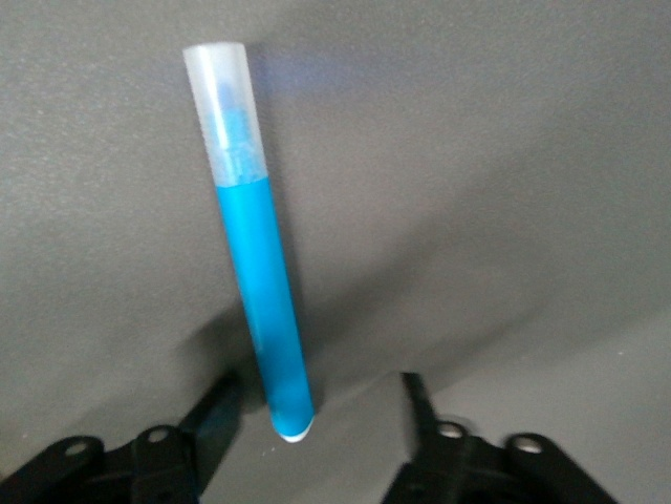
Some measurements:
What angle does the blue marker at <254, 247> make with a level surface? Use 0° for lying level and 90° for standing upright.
0°
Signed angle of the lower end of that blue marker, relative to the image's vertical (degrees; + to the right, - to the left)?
12
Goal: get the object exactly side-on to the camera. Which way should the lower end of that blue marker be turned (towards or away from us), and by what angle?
turn it 26° towards us
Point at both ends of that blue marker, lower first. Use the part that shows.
<297, 441> and <211, 43>
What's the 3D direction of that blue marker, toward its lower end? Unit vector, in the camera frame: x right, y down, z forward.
(0.12, 0.91, 0.39)
